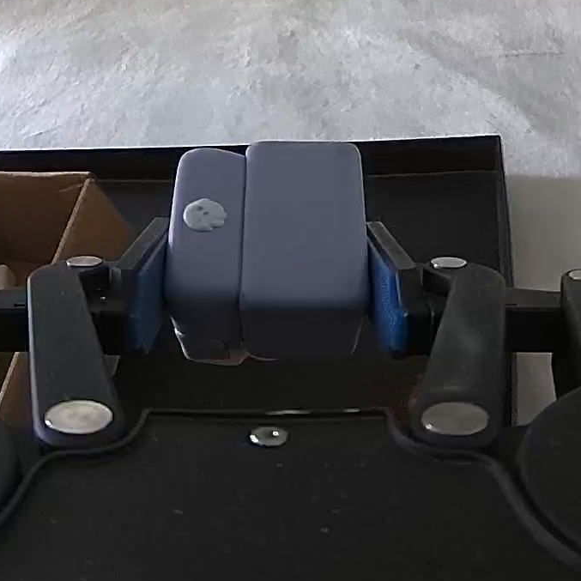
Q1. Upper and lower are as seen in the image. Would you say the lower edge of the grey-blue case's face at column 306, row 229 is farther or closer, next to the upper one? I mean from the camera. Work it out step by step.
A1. Normal (right, down, forward): x=0.00, y=-0.41, z=-0.91
Result: Closer

